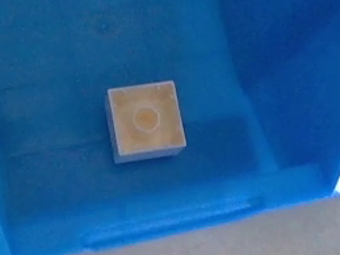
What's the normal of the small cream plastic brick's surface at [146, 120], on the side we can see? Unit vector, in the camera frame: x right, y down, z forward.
(0.16, -0.25, -0.95)
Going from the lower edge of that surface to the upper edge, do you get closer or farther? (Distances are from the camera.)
Farther.
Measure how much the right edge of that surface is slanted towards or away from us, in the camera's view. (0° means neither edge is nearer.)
Away from us by 7°.
